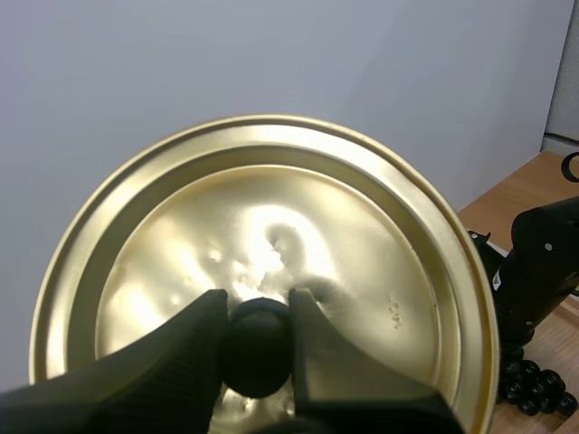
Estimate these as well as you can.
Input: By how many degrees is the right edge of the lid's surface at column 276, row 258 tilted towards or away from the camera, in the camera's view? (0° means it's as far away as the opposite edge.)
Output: towards by 5°
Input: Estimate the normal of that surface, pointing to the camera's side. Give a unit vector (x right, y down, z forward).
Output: (-0.05, -0.15, -0.99)
